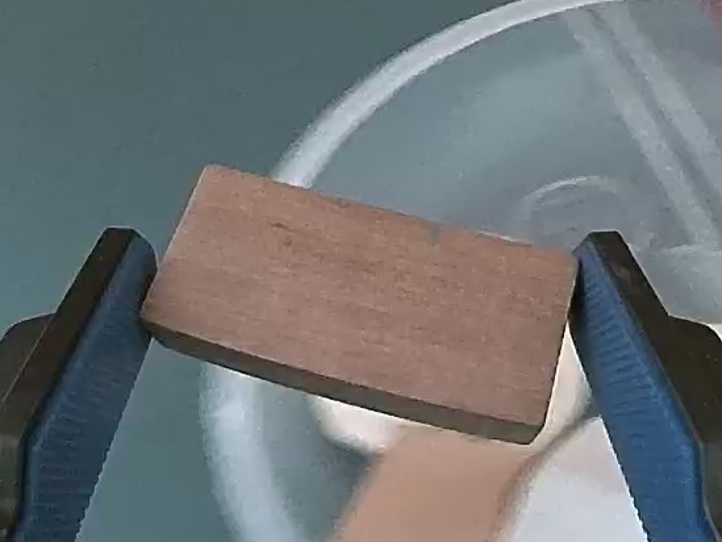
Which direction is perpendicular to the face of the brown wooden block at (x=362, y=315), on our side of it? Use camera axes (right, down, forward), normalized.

x=0.02, y=-0.37, z=-0.93

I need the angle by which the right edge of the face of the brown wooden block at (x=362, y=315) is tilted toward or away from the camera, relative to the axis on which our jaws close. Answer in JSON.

{"direction": "none", "degrees": 0}

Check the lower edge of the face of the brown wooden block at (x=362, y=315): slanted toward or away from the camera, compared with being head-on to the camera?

toward

